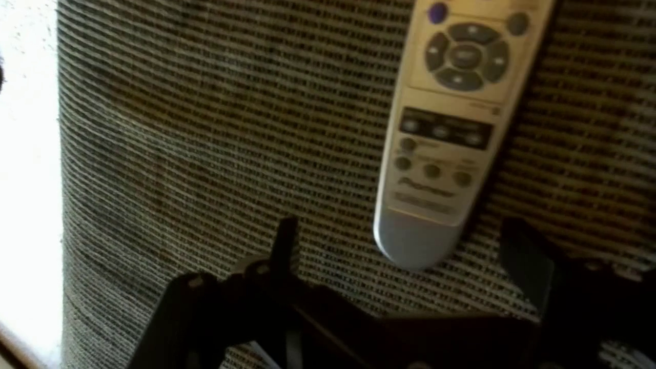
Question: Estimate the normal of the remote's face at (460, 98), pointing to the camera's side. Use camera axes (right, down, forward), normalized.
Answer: (-0.35, 0.22, -0.91)

